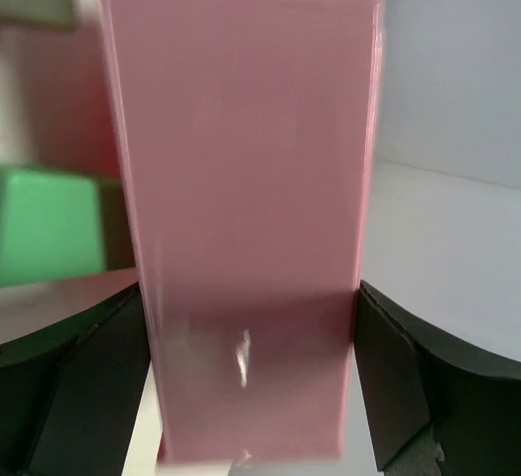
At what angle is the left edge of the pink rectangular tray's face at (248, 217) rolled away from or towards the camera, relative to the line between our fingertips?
6° towards the camera
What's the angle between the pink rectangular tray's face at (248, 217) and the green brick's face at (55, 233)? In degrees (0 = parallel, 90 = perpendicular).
58°
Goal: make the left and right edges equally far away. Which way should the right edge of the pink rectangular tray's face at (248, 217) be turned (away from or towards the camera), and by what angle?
turn it 2° towards the camera
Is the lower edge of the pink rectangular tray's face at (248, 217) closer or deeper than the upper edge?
deeper
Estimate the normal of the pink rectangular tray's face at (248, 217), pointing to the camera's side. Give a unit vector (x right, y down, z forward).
[0.07, 0.34, -0.94]
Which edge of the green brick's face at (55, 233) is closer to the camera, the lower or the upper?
the upper edge
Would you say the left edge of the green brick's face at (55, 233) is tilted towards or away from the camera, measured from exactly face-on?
towards the camera
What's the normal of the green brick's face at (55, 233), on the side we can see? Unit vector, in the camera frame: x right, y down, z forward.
[0.87, 0.28, -0.41]
